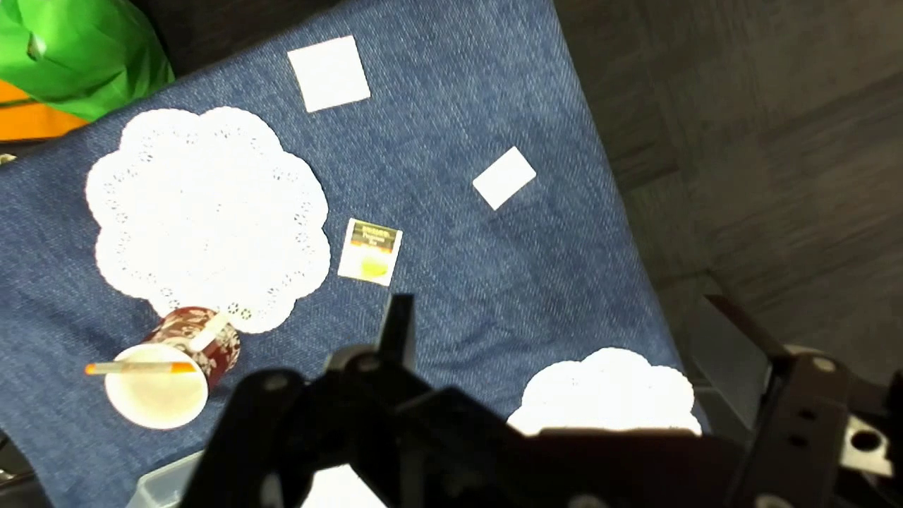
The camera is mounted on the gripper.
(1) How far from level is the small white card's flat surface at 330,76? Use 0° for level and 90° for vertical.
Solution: 0°
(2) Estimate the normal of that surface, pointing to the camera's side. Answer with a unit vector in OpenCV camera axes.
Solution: (0.03, 0.31, -0.95)
